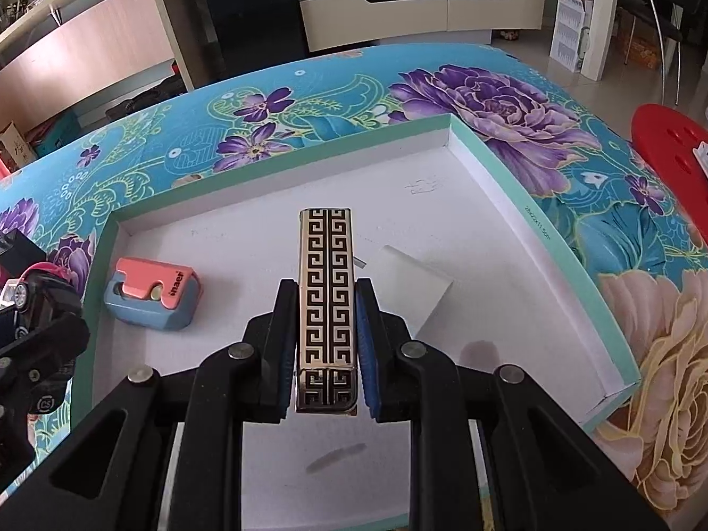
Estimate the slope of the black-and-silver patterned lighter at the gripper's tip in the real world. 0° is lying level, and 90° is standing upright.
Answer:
3 degrees.
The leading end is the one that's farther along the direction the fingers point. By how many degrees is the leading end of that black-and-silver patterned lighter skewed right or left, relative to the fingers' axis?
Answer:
Right by 1 degree.
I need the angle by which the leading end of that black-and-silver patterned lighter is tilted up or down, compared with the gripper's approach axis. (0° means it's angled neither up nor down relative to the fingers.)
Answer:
Up by 36 degrees.
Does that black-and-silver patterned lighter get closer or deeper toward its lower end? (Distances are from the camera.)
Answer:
Closer.
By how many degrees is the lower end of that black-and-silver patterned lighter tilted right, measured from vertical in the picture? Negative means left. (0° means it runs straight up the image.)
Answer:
0
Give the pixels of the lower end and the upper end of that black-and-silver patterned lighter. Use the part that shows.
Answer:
column 326, row 413 and column 326, row 208
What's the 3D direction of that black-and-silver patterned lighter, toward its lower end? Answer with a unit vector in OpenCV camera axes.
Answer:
(0.05, 0.88, -0.47)
